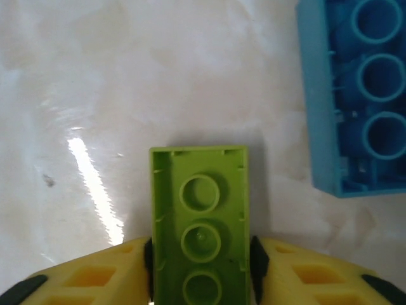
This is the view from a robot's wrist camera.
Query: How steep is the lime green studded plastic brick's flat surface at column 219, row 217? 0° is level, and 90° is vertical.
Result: 1 degree
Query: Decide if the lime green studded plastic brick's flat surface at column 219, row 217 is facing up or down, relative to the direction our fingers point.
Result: up
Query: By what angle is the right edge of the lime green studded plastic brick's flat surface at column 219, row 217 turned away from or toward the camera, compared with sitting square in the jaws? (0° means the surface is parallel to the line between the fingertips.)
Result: 4 degrees toward
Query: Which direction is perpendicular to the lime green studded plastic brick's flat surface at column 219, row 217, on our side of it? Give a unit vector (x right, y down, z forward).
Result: [-0.07, -0.01, -1.00]
